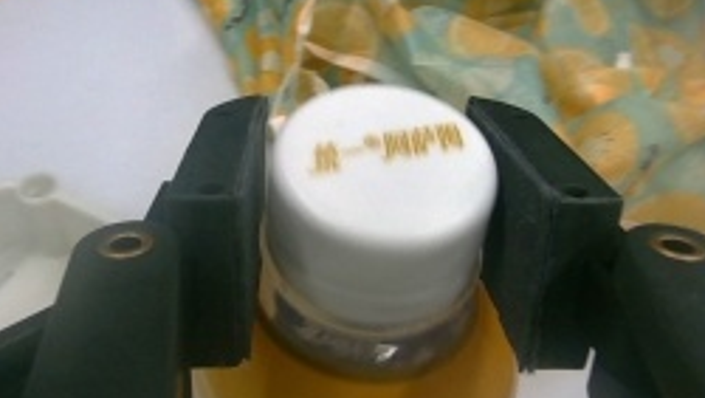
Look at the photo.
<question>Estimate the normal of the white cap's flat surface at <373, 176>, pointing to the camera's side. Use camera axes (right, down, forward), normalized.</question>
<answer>[0.04, -0.66, -0.75]</answer>
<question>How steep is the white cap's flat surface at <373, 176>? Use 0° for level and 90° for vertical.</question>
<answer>3°.</answer>
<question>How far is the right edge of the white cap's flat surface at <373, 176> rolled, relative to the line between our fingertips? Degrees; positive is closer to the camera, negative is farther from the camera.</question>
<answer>0</answer>
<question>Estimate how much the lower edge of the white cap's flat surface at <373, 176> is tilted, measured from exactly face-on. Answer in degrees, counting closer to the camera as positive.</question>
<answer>44</answer>
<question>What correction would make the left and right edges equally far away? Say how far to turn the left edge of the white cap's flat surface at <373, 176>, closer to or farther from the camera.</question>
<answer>Turn it farther from the camera by 5°.</answer>
